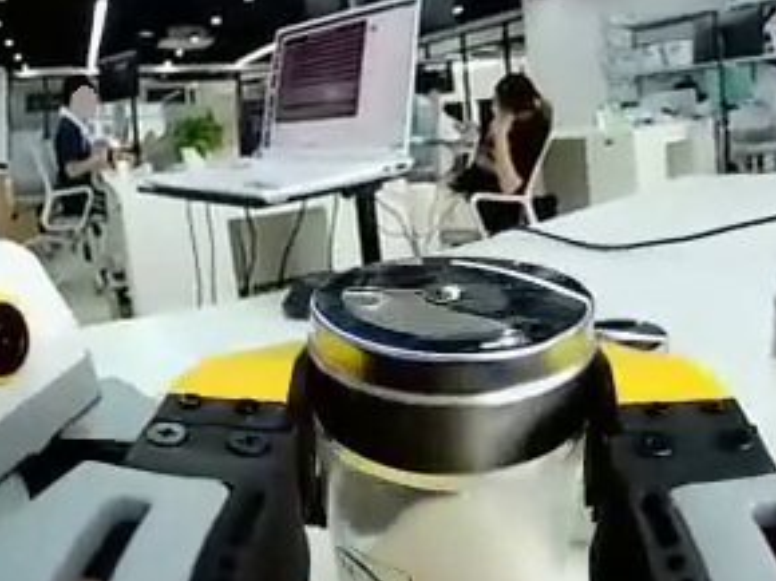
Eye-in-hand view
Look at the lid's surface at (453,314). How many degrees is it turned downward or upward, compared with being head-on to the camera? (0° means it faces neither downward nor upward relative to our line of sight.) upward by 65 degrees
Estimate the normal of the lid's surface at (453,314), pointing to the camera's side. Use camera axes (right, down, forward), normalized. x=-0.01, y=-0.93, z=-0.38
